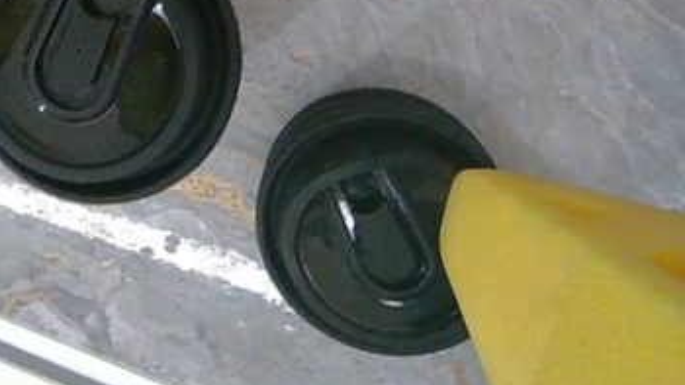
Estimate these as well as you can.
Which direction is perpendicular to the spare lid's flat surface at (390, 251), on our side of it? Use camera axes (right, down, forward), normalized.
x=-0.01, y=0.38, z=-0.93
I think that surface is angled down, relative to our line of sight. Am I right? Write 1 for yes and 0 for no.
1
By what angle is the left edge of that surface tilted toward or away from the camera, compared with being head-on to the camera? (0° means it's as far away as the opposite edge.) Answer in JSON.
{"direction": "toward", "degrees": 2}
